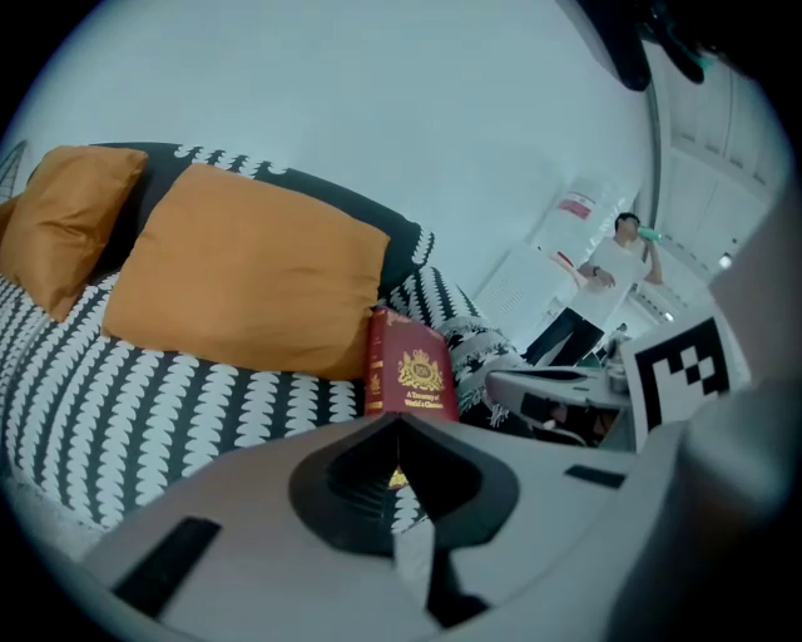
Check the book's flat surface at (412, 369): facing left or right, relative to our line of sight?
Right

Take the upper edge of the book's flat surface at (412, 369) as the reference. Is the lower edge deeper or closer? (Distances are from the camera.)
Closer

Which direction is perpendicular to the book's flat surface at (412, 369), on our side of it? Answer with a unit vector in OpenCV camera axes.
(0.60, -0.44, -0.67)

